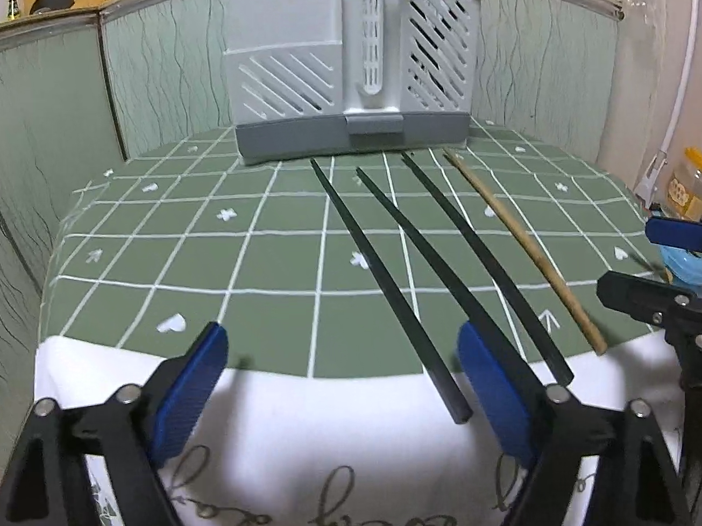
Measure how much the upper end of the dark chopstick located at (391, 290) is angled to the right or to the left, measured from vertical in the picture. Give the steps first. Ends: upper (311, 158); lower (467, 421)
Result: to the left by 31 deg
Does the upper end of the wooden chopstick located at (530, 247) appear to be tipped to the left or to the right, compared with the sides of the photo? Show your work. Ends: upper (443, 149); lower (603, 353)
Result: to the left
